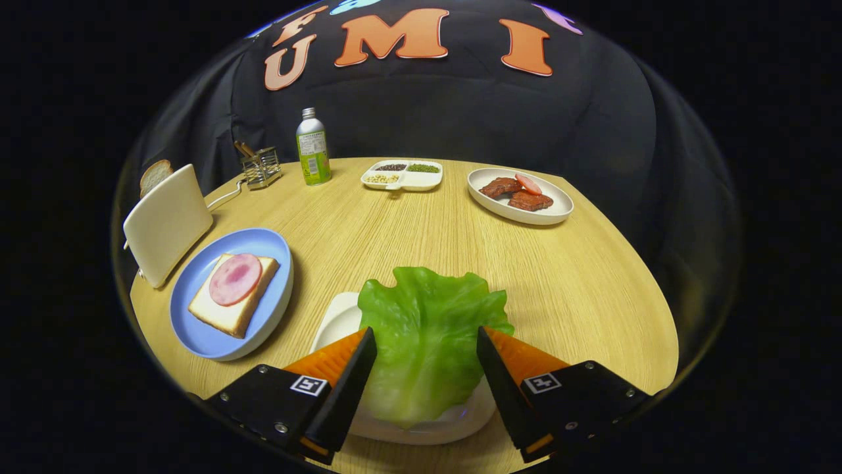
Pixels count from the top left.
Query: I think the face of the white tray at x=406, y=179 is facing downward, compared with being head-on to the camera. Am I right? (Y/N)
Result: N
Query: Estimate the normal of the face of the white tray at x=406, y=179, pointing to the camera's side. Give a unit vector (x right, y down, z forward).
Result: [0.00, -0.78, -0.63]
